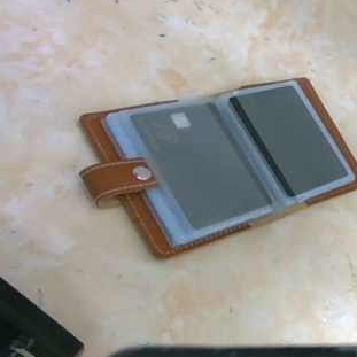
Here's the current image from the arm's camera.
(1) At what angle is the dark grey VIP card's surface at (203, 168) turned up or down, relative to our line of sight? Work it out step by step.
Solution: Normal (right, down, forward): (0.14, -0.48, -0.87)
Result: 30 degrees up.
